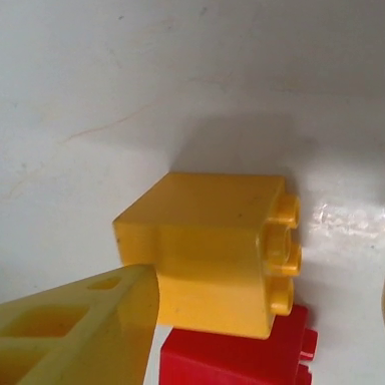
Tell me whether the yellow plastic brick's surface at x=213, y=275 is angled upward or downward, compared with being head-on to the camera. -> down
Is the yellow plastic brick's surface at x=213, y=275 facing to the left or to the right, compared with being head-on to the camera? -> left
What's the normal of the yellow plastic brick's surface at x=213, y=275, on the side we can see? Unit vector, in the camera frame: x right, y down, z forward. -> (-0.38, 0.42, -0.83)
